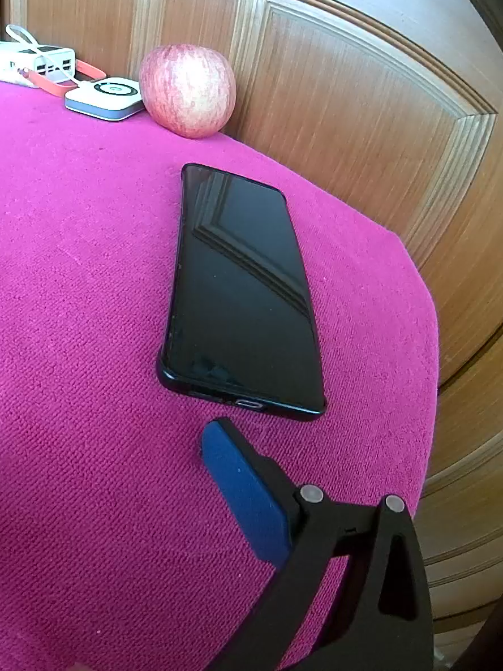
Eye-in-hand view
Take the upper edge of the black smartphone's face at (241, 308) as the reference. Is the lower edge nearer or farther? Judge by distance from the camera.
nearer
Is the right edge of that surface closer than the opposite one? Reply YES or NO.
NO
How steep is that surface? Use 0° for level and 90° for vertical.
2 degrees
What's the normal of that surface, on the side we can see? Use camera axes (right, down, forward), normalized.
[0.43, -0.53, -0.73]
